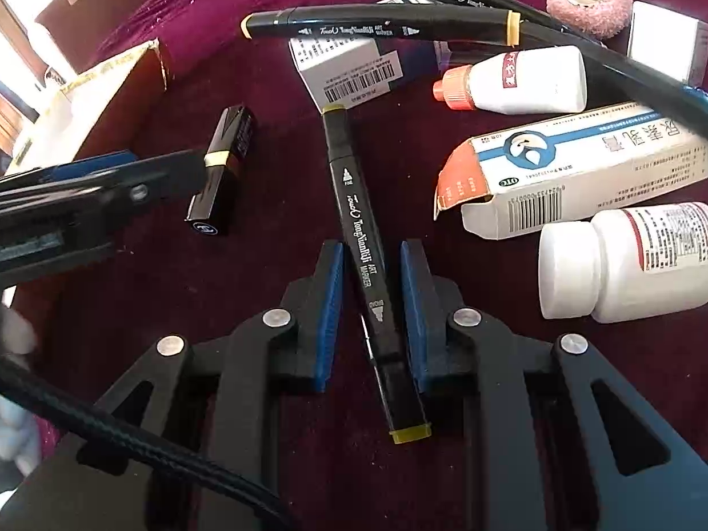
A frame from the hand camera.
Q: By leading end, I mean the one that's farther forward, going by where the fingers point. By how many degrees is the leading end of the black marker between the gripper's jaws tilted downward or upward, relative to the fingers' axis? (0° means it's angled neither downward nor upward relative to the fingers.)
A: 36 degrees up
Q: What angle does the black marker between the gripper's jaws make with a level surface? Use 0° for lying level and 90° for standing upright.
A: 0 degrees
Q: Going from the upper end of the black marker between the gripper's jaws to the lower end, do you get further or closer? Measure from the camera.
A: closer
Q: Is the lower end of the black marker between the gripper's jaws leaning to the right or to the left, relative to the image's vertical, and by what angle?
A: 14 degrees right
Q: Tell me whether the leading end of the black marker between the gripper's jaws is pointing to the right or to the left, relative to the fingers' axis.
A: left
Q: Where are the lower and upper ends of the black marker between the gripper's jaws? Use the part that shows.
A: (x=412, y=441) and (x=331, y=106)
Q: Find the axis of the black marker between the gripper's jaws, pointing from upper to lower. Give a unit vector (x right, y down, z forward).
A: [0.19, 0.90, -0.40]
